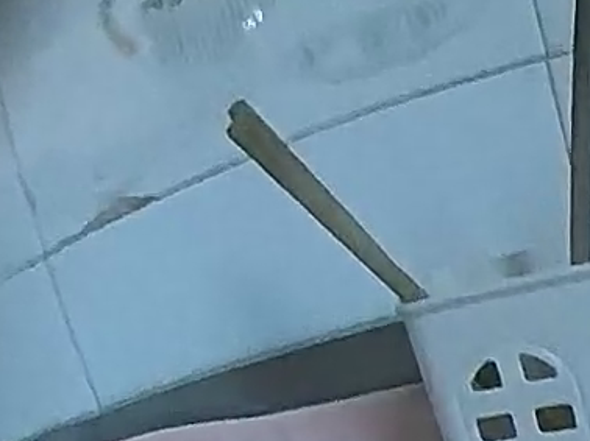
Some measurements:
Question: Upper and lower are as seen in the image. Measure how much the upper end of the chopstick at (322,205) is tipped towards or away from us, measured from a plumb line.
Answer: 12° towards us

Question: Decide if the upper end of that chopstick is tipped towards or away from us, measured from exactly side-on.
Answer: towards us

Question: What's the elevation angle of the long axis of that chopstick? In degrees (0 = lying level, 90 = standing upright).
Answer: 62°

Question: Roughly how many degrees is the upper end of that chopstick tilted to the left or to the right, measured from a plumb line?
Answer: 26° to the left

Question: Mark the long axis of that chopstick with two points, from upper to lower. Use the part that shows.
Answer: (226,108) and (418,304)

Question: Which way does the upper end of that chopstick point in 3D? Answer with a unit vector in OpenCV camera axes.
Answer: (-0.69, -0.70, -0.19)

